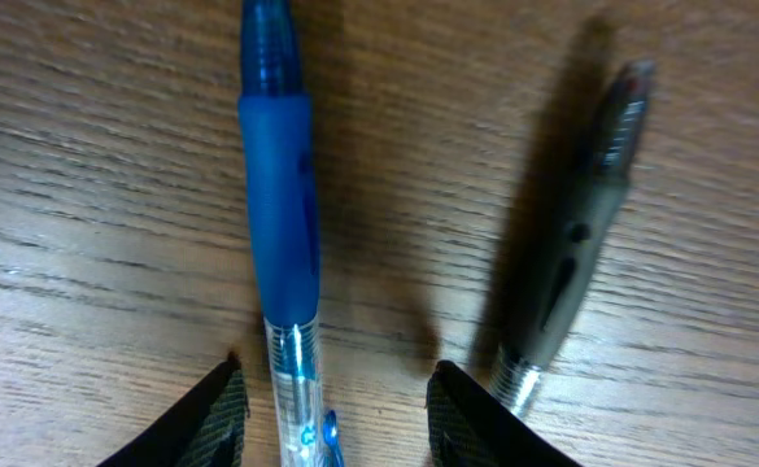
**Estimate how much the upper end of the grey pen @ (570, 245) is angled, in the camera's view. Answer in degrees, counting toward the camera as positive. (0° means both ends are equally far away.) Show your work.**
Ends: upper (642, 60); lower (505, 409)
Axis, lower to upper (right, down, forward): [0.18, -0.91, -0.37]
Result: 20

